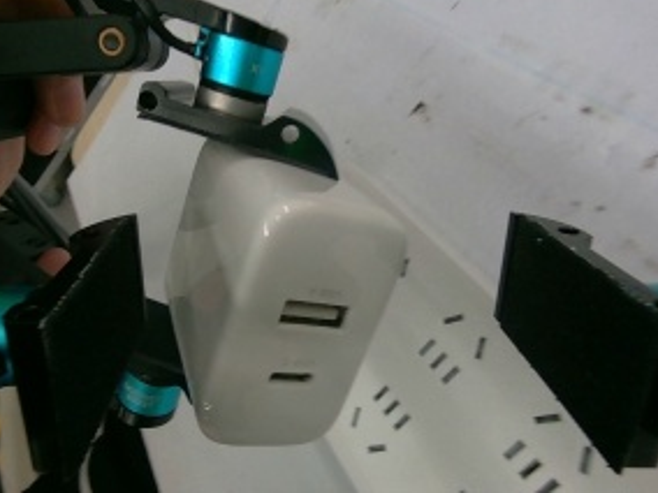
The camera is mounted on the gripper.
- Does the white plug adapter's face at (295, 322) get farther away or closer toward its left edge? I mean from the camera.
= Closer
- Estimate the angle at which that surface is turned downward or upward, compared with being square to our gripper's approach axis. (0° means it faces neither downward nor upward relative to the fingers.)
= Downward by 3 degrees
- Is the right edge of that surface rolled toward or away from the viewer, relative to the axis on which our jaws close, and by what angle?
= Away from the viewer by 10 degrees
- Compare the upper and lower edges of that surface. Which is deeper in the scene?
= The lower edge
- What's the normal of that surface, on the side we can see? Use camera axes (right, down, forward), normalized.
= x=0.28, y=0.40, z=-0.87
